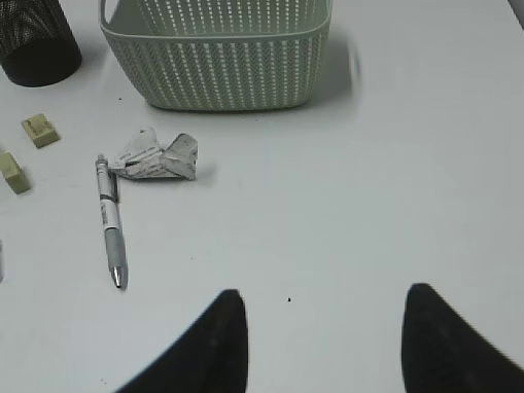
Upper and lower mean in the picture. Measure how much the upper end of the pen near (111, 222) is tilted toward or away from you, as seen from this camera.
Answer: away by 44 degrees
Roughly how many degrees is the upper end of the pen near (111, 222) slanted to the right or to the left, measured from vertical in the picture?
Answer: left by 8 degrees
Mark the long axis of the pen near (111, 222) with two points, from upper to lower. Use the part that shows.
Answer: (102, 154) and (120, 288)
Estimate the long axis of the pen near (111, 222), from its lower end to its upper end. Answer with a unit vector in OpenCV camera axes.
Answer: x=-0.27, y=-0.69, z=0.67
